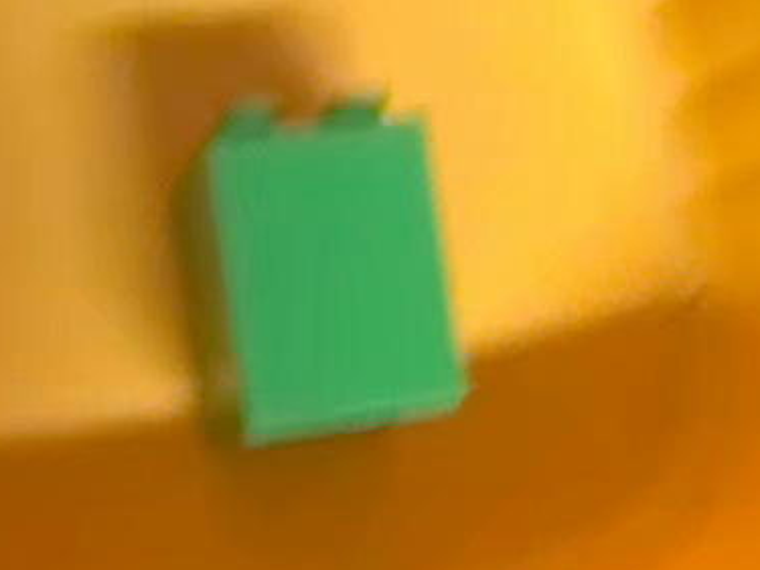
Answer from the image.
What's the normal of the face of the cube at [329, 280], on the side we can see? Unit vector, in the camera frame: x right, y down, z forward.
(0.28, -0.14, -0.95)

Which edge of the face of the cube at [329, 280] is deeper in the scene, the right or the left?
right

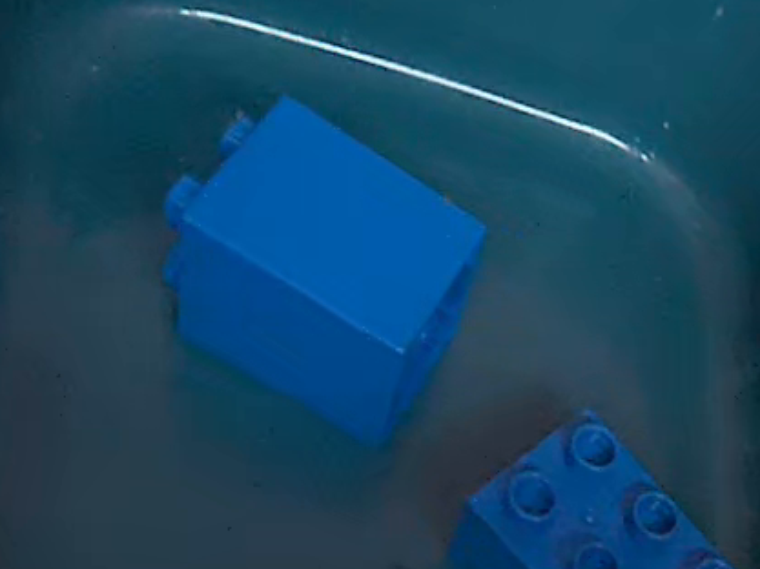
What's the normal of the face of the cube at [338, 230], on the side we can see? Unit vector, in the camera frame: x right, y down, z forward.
(0.15, -0.56, -0.81)

